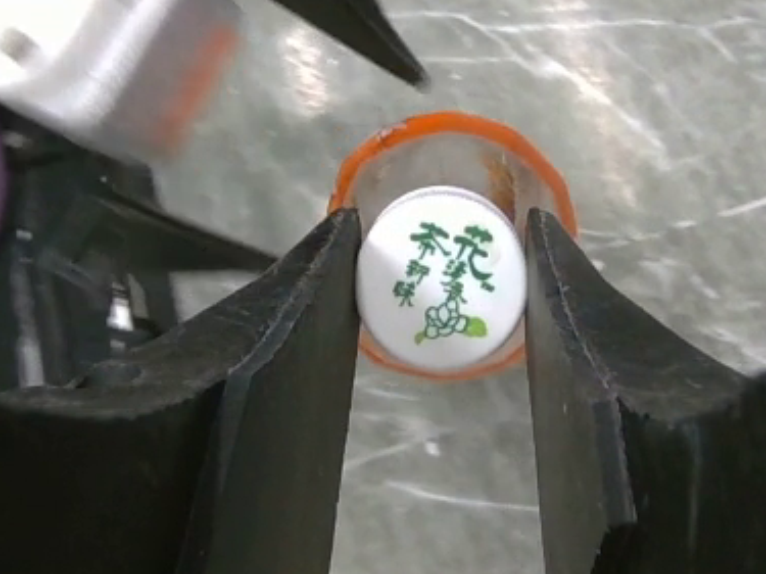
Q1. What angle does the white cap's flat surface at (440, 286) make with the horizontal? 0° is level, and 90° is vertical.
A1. 15 deg

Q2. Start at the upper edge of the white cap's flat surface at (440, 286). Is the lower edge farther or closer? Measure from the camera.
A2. farther

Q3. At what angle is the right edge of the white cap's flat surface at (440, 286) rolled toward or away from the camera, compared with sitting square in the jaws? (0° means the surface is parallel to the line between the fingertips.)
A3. 2 deg away

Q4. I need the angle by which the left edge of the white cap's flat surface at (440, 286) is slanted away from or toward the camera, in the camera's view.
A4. 1 deg away

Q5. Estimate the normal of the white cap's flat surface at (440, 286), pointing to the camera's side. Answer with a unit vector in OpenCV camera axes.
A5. x=-0.08, y=0.21, z=-0.97

